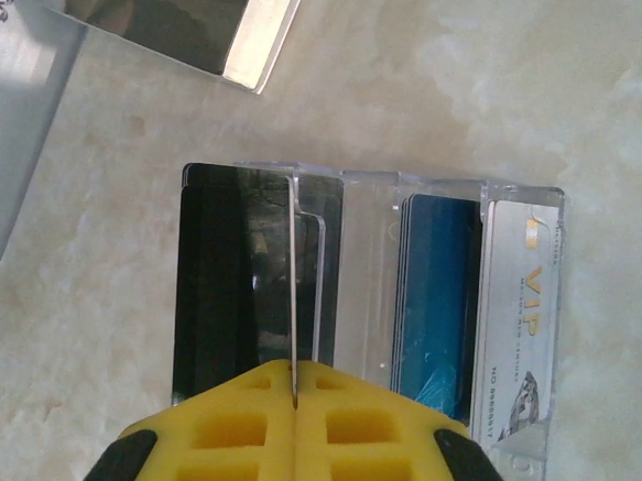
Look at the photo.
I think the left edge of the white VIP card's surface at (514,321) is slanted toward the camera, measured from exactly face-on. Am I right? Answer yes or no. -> Yes
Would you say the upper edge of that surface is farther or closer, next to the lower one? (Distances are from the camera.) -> Closer
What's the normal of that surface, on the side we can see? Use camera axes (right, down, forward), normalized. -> (0.63, 0.07, -0.77)
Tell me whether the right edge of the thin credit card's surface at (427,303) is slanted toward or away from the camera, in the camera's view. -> Away
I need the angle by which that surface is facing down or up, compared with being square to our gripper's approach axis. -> 22° up
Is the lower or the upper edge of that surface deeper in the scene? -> Lower
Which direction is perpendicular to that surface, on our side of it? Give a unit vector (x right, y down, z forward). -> (0.57, 0.09, -0.82)
